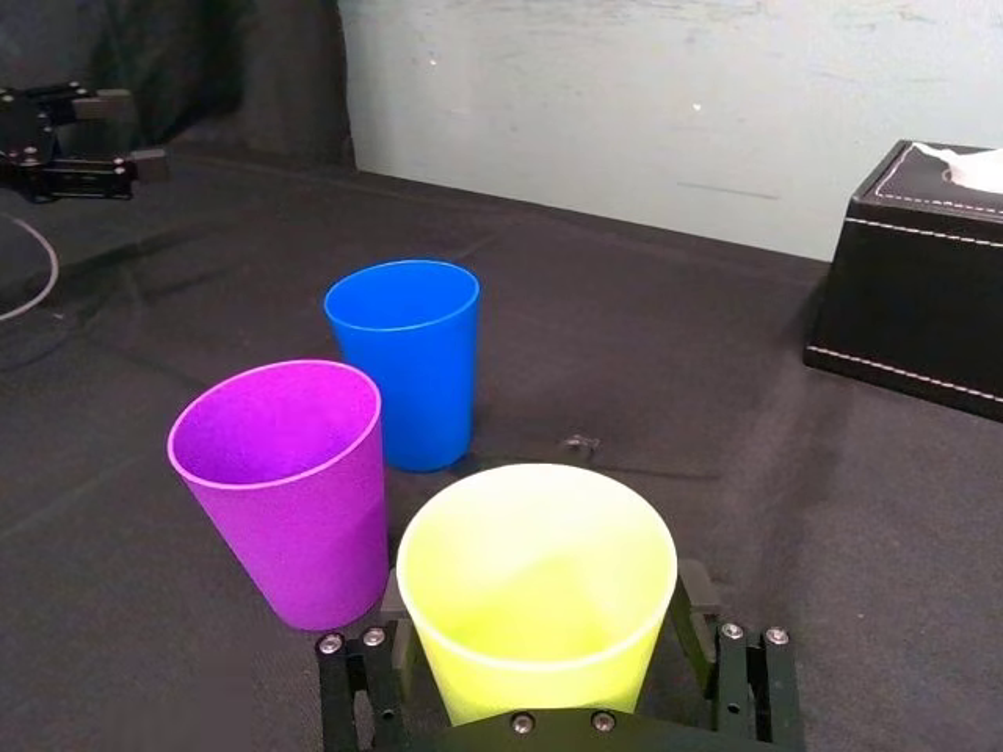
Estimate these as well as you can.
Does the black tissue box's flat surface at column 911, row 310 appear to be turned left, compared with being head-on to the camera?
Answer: yes
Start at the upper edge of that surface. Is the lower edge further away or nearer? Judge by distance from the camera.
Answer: further away
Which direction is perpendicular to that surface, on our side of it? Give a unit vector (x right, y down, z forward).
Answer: (-0.61, 0.48, -0.63)
